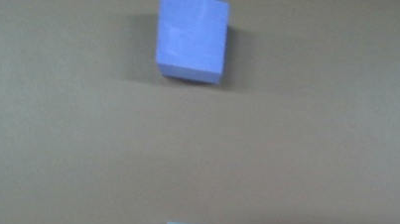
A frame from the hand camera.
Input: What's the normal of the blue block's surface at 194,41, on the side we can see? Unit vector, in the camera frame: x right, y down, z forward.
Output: x=0.01, y=-0.06, z=-1.00
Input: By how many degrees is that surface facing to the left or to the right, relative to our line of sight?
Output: 0 degrees
